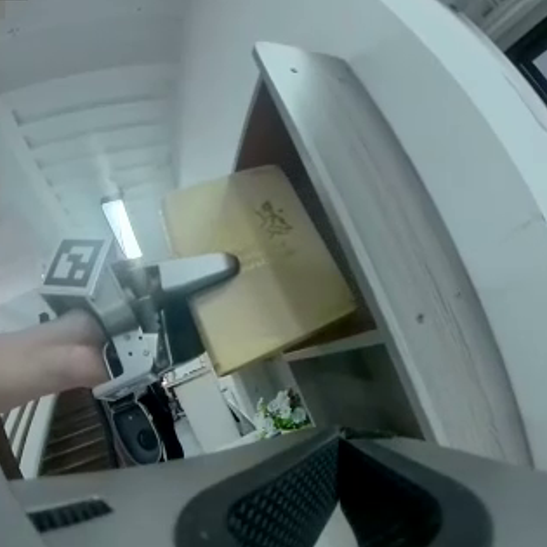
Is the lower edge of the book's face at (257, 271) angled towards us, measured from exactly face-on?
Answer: Yes.
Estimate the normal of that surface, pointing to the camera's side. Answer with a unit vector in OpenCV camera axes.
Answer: x=-0.03, y=-0.39, z=-0.92
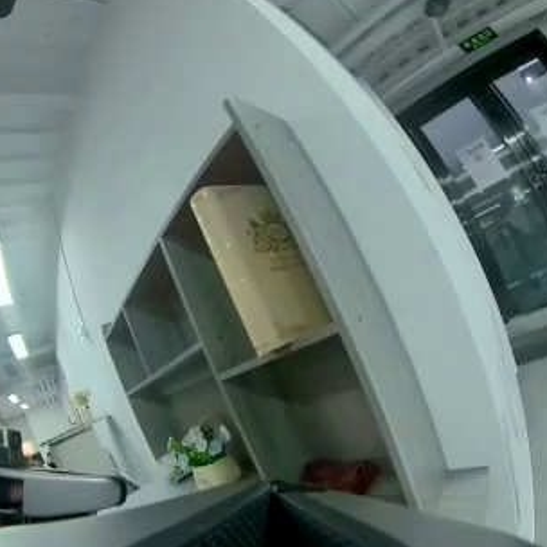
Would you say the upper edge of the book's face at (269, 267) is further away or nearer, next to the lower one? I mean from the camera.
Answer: Further away.
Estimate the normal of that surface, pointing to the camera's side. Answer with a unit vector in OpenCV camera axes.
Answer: x=0.40, y=-0.45, z=-0.80
